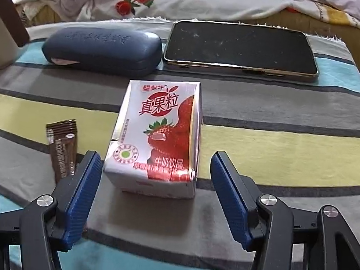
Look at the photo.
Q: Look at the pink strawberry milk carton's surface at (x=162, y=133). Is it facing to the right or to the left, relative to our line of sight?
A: left
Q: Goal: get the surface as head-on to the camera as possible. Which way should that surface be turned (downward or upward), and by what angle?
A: turn it down by 27 degrees
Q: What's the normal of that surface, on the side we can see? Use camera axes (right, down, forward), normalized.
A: x=-0.08, y=-0.44, z=-0.89
